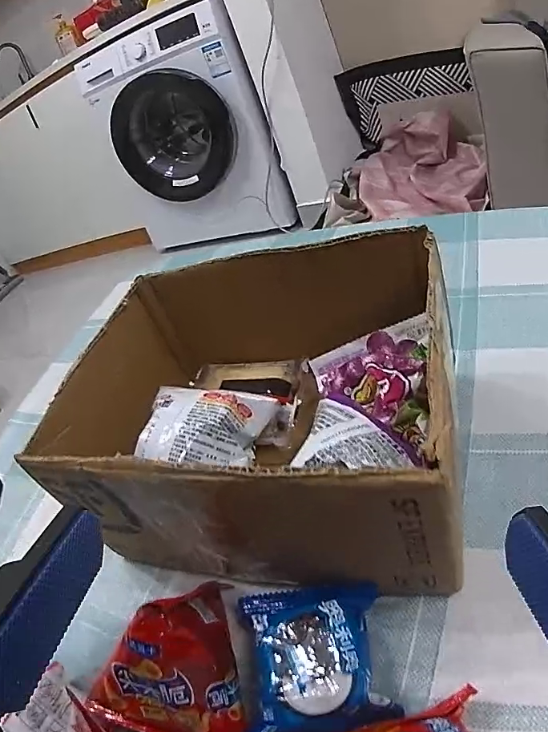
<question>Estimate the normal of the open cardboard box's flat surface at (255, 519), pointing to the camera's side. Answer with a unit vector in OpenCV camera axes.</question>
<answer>(-0.26, 0.68, -0.68)</answer>
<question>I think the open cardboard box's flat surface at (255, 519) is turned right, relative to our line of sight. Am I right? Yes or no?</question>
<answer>no</answer>
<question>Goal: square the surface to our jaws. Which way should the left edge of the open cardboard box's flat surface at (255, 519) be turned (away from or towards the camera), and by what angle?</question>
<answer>turn it towards the camera by 13°</answer>
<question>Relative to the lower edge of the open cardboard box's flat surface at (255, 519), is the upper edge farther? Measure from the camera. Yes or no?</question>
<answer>no</answer>
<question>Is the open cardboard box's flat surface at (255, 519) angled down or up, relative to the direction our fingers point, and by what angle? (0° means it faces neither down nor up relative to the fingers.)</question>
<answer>down by 31°</answer>
